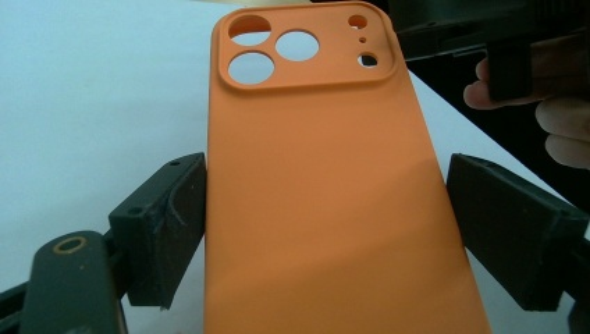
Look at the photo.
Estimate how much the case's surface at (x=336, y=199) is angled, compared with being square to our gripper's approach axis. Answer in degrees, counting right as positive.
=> 0
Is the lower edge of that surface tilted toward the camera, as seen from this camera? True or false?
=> True.
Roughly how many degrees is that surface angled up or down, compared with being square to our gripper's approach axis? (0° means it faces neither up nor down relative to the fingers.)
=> 41 deg up.
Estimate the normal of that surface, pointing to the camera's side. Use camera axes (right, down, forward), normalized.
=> [0.01, -0.38, -0.93]
